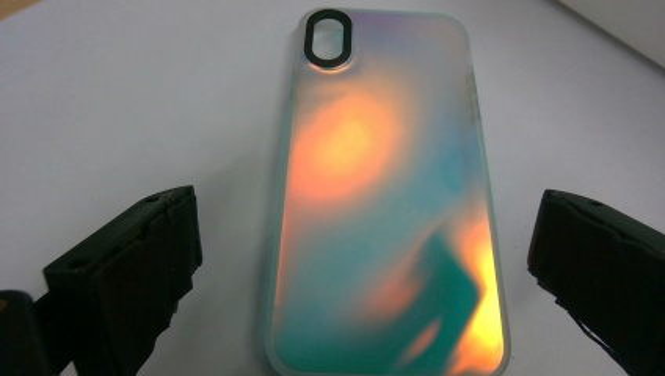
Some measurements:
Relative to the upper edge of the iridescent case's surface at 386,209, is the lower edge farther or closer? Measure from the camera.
closer
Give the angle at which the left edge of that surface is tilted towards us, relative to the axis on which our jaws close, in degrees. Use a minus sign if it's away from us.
2
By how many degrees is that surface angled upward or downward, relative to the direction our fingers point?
39° upward
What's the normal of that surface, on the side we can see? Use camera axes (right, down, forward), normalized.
[0.04, -0.37, -0.93]
